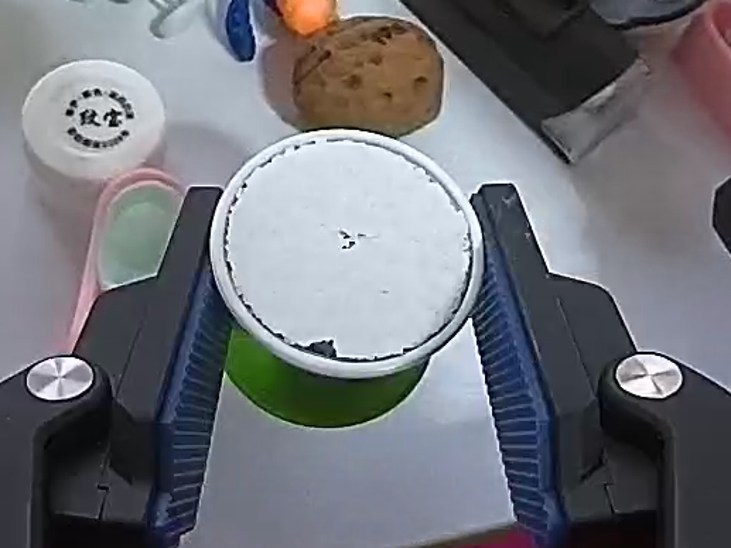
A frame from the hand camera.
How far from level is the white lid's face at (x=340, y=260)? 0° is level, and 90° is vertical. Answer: 3 degrees.
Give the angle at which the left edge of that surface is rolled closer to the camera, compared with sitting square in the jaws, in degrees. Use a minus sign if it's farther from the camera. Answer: 8
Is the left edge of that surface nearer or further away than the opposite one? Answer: Nearer.
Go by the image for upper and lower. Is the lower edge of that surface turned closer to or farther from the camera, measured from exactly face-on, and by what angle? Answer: 22 degrees closer to the camera.
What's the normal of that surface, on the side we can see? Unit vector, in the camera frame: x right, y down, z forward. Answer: x=0.17, y=-0.35, z=-0.92
